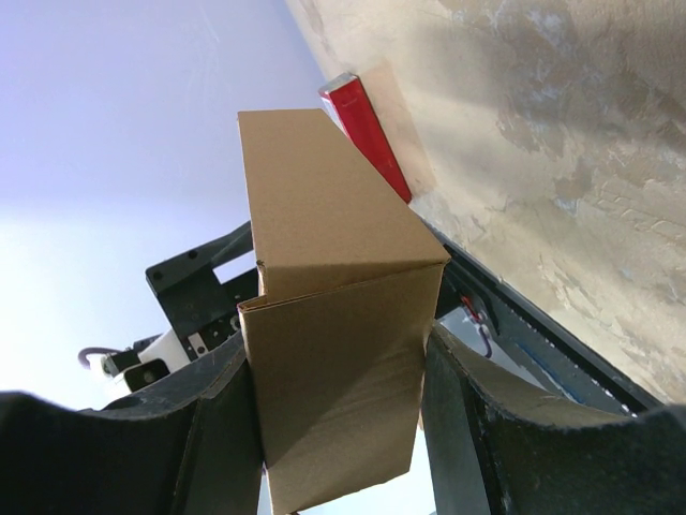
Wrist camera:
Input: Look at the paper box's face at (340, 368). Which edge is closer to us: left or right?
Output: left
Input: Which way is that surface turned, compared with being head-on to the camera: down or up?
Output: down
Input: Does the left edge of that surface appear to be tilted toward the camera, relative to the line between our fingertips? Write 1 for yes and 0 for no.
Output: 1
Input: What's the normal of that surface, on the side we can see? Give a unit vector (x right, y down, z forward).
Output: x=0.24, y=0.48, z=-0.84
